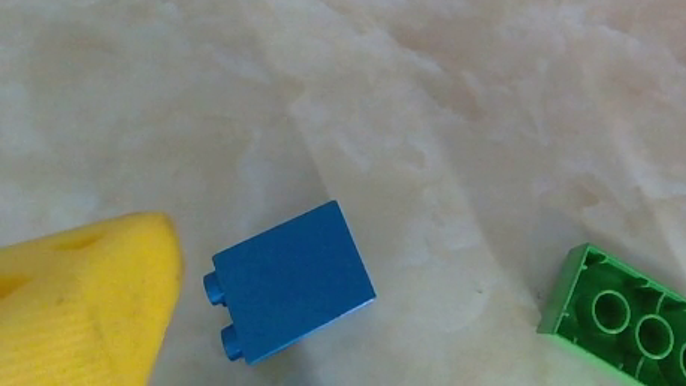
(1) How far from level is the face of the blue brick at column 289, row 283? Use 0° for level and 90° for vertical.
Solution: 1 degree
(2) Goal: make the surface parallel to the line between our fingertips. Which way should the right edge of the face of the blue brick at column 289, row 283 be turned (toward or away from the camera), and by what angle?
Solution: Turn it toward the camera by 9 degrees
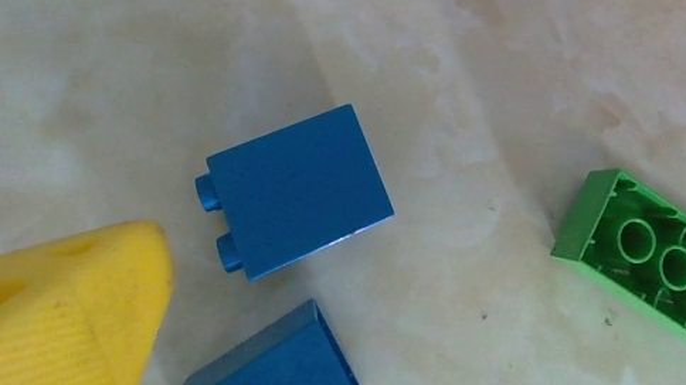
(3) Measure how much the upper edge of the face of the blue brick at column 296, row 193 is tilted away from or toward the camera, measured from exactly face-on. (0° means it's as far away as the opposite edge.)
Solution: Away from the camera by 2 degrees
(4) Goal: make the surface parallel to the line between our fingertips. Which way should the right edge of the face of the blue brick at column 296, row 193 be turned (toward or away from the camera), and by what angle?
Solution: Turn it toward the camera by 14 degrees
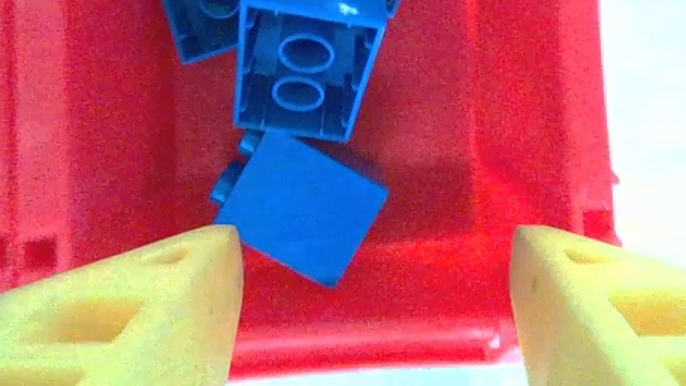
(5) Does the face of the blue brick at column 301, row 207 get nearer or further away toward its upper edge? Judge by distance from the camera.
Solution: Nearer
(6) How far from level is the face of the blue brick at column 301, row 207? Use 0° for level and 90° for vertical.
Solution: 1 degree
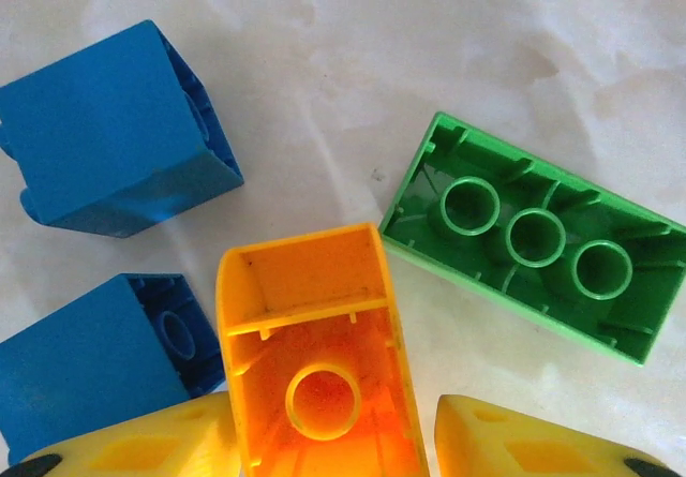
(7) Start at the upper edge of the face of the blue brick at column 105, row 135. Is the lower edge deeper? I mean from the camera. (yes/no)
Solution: No
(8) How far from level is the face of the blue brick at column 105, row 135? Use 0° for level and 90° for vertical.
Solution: 1 degree
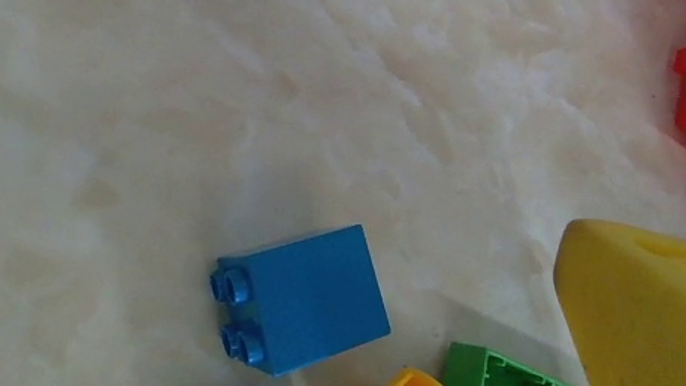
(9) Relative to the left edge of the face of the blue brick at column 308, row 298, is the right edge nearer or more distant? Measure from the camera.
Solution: More distant
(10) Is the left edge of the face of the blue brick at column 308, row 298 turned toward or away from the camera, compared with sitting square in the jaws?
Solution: Toward the camera
